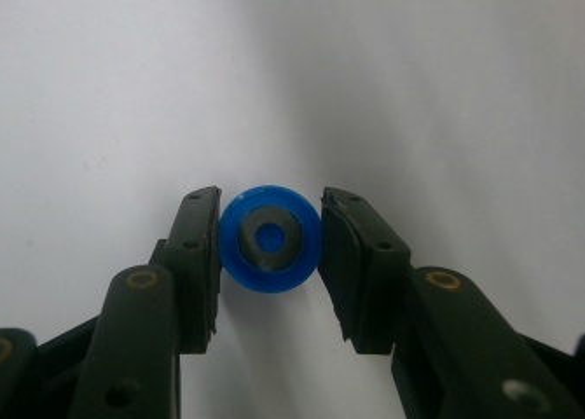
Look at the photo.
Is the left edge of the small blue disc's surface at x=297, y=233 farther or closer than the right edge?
Closer
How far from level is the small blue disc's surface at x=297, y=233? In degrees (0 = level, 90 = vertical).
11°
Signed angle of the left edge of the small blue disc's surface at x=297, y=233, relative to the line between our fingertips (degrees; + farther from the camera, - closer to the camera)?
-3
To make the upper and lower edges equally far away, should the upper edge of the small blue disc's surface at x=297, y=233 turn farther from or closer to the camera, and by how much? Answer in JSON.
{"turn": "farther", "degrees": 6}
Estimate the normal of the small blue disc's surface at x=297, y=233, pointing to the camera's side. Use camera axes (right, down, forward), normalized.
(0.19, 0.04, -0.98)
